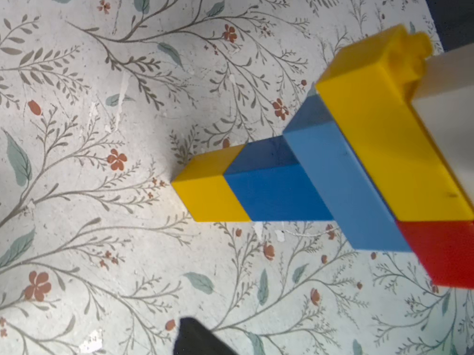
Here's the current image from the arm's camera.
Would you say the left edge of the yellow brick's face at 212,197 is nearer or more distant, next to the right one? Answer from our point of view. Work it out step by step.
Normal (right, down, forward): (-0.33, 0.59, -0.73)
Result: more distant
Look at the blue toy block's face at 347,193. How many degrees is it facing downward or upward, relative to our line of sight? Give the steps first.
Normal (right, down, forward): (-0.38, 0.53, -0.76)
Result: down by 35 degrees
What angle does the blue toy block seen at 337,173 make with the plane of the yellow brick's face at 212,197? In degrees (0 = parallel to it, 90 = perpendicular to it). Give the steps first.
Ends: lower 388,255; upper 293,103
Axis, upper to lower (right, down, forward): (0.45, 0.83, 0.34)
Other normal: (-0.33, 0.59, -0.73)
Result: 5 degrees
